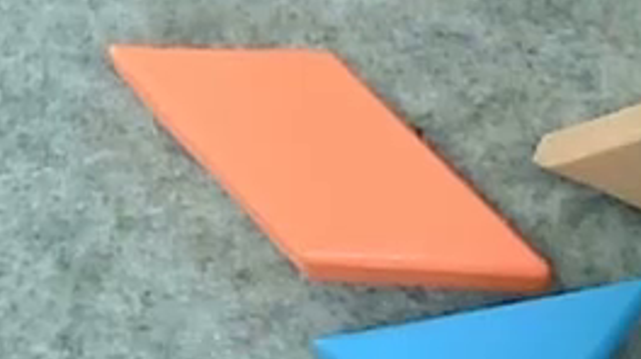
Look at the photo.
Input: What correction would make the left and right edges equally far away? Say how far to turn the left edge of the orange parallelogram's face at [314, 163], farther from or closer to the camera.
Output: Turn it 8 degrees closer to the camera.
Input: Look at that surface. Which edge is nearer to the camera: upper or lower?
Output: Lower.
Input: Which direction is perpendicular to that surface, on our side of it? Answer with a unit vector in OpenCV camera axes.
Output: [-0.12, -0.45, -0.89]
